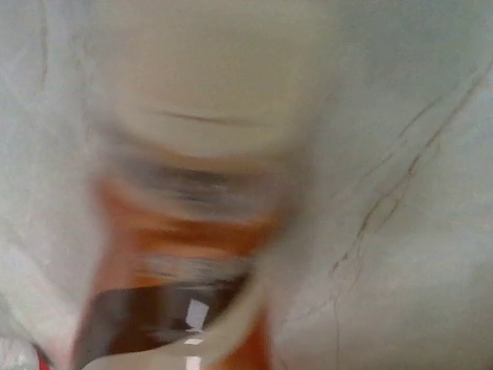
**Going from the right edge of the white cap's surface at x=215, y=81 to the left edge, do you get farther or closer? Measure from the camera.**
farther

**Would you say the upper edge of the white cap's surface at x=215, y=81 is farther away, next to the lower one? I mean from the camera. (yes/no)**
no

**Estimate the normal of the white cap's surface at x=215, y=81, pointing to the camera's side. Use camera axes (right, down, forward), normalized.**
x=-0.29, y=0.58, z=-0.76

